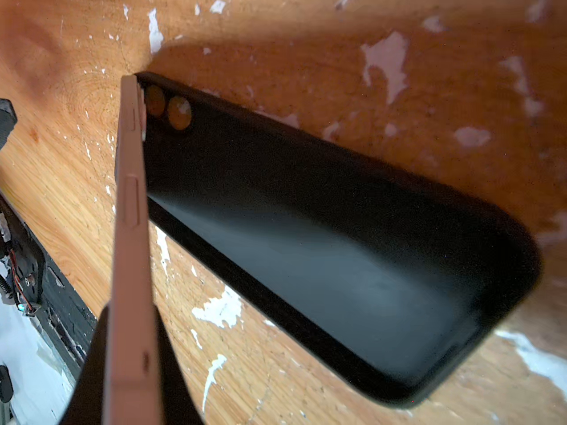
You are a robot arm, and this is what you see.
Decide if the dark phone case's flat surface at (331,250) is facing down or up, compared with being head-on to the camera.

Down

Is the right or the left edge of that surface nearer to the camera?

The right edge

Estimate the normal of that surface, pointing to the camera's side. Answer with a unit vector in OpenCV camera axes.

[-0.39, 0.34, -0.86]

